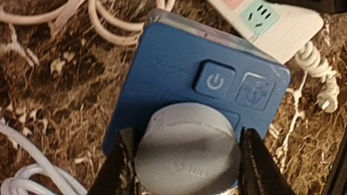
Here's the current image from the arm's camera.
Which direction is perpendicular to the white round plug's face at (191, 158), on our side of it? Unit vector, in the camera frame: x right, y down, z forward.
[0.00, 0.23, -0.97]
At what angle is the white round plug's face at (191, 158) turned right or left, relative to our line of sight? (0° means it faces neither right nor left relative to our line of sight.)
Right by 4°.
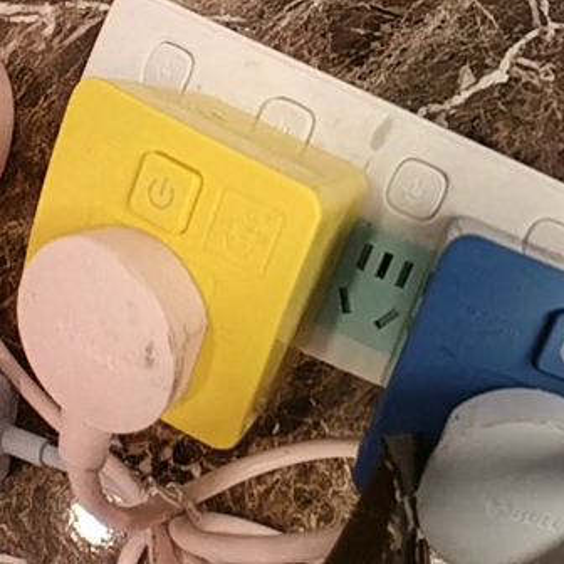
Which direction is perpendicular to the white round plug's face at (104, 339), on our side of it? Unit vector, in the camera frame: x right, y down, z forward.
[-0.31, 0.24, -0.92]
